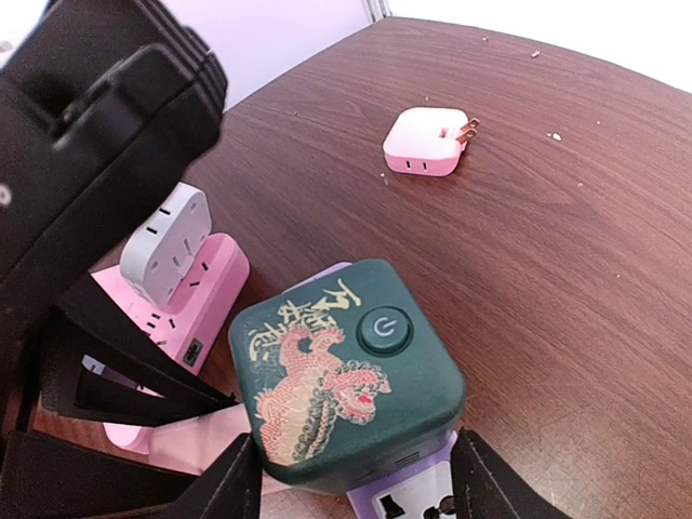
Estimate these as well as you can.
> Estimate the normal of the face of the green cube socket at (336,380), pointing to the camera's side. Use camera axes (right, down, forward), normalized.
(-0.19, -0.63, -0.75)
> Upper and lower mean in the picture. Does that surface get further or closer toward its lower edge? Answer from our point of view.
Closer.
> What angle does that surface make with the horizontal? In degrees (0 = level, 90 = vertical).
7 degrees.
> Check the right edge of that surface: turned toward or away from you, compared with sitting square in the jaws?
Toward me.
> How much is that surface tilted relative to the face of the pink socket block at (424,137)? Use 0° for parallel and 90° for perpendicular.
7 degrees.
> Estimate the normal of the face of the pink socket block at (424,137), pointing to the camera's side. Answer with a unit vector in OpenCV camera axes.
(-0.28, -0.56, -0.78)
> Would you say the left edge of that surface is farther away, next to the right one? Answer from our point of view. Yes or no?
Yes.
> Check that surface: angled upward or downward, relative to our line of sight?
Upward.
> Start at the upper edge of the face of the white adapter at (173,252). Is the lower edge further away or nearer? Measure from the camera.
Further away.
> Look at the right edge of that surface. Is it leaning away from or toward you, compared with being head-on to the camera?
Away from me.
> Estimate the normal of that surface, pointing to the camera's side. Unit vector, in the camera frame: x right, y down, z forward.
(0.92, 0.39, -0.01)
